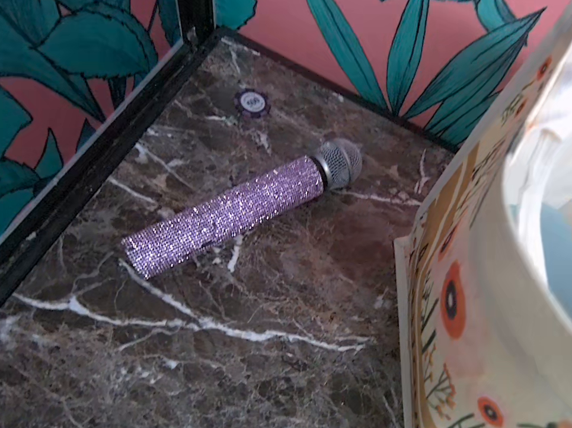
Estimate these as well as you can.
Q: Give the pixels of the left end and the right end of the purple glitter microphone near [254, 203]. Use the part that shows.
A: [128, 262] and [361, 152]
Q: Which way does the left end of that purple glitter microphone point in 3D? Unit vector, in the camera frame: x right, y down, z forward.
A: x=-0.85, y=0.43, z=-0.31
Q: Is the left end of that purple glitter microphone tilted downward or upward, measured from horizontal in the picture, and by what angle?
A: Down by 25 deg
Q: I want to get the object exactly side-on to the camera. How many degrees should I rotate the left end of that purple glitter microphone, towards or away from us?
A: Turn it away from us by 16 deg
